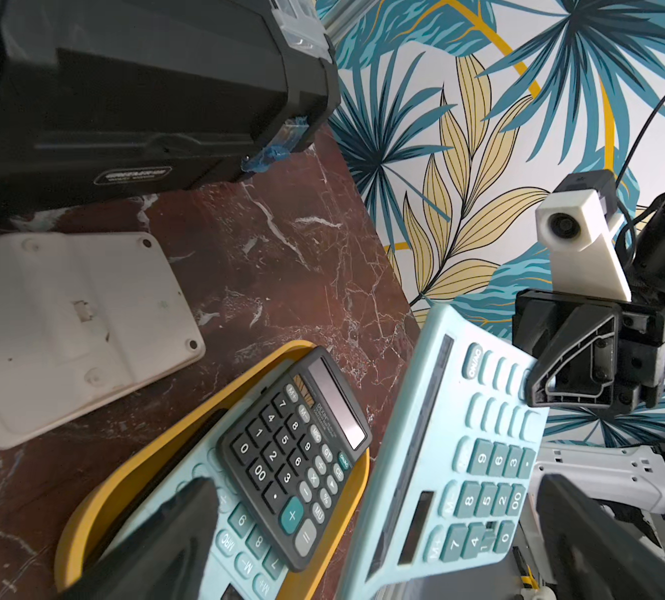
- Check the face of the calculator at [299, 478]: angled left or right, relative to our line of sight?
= Right.
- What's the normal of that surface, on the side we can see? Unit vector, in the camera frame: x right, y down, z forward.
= x=0.77, y=-0.38, z=-0.52
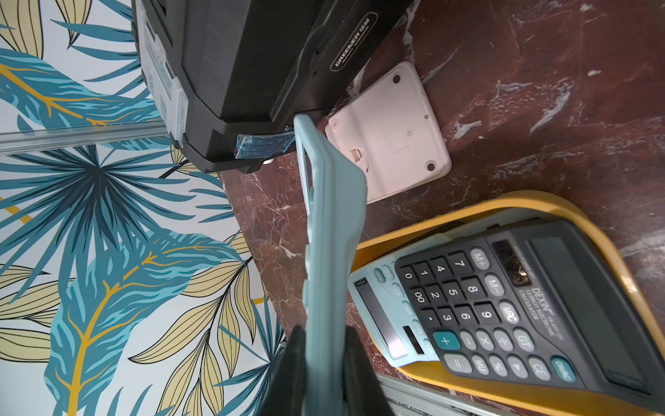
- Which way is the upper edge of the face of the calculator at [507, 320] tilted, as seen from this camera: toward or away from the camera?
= Toward.
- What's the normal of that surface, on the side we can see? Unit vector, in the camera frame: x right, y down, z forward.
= x=-0.64, y=0.28, z=-0.71
